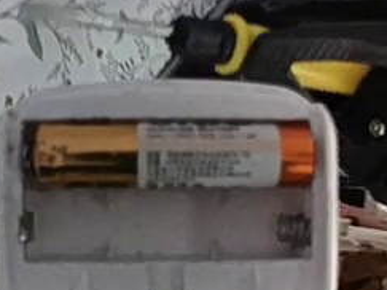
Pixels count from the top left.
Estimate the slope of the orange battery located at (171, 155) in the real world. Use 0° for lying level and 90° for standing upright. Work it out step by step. Ends: right (316, 157); left (26, 155)
Axis, left to right (right, down, forward): x=1.00, y=0.01, z=0.07
Up: x=0.94, y=0.09, z=-0.34
Result: 66°
